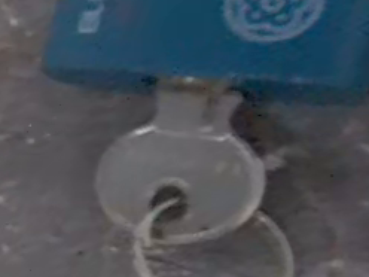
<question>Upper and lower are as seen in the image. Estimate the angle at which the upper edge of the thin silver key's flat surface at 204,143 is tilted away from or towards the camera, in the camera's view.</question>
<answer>Away from the camera by 13°.</answer>
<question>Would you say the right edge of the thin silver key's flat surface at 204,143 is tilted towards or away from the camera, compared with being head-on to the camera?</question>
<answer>Towards the camera.</answer>
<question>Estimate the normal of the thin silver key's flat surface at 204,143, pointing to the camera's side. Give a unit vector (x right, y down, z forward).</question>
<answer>(-0.28, -0.22, -0.93)</answer>
